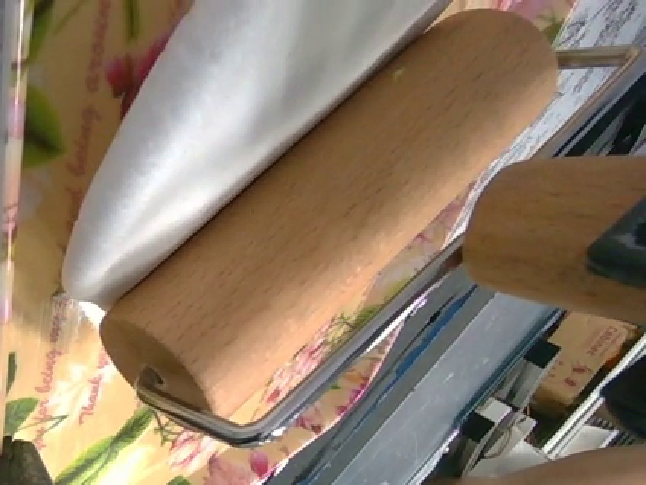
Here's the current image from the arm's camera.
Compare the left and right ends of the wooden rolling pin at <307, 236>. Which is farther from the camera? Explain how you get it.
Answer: Ends: left <142, 392>; right <532, 25>
Axis, right to left (right, down, forward): [-0.57, 0.59, -0.58]
Result: The right end
